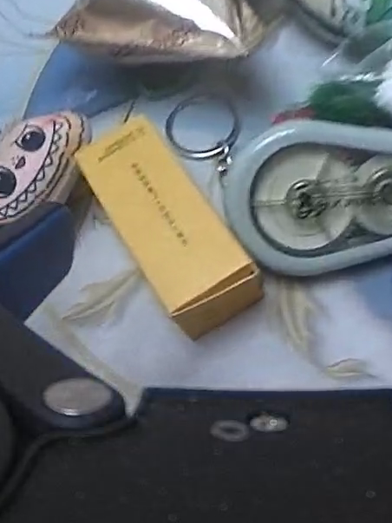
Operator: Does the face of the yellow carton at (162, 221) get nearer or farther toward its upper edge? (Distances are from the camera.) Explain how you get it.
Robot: Normal (right, down, forward): (-0.21, -0.33, -0.92)
Result: farther
